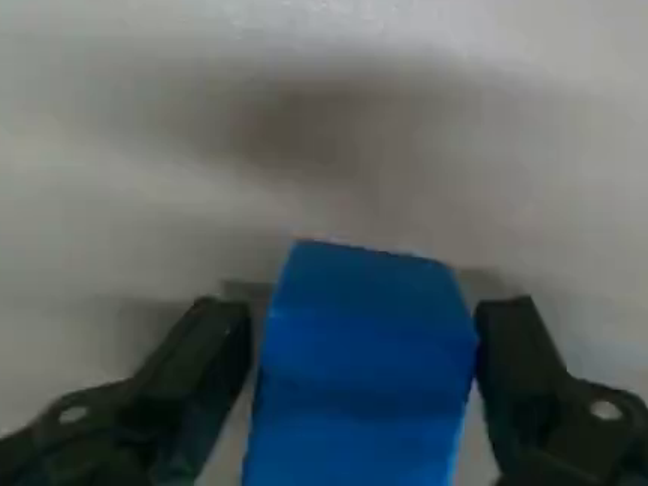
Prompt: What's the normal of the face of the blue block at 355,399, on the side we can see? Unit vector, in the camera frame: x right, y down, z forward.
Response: [-0.06, 0.29, -0.95]

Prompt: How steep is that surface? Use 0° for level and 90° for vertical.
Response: 1°

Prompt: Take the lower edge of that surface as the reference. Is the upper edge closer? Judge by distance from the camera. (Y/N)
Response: Y

